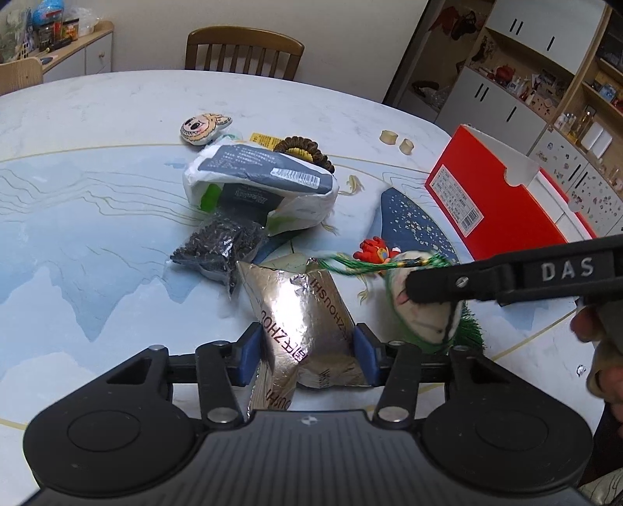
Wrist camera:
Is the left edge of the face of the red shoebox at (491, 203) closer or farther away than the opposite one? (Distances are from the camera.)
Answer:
Farther away.
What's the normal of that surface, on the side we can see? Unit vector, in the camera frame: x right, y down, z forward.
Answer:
[-0.92, 0.02, -0.38]
